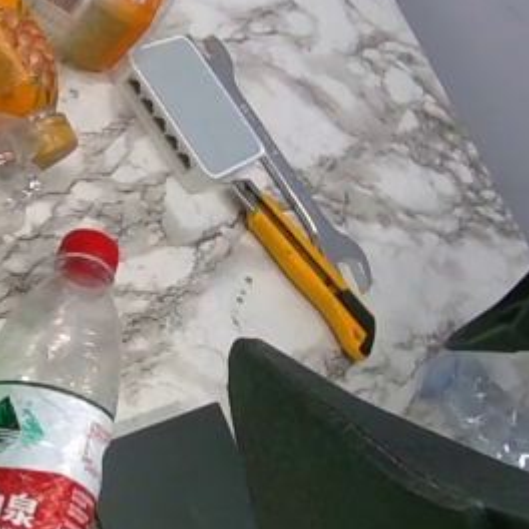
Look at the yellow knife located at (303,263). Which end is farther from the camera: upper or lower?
Lower
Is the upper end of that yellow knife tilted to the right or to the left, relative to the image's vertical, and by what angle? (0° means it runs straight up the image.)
Left by 40 degrees
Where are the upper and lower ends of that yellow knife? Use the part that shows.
(235,181) and (375,349)
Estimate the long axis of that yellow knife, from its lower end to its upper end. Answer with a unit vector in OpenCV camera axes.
[-0.62, -0.78, -0.11]
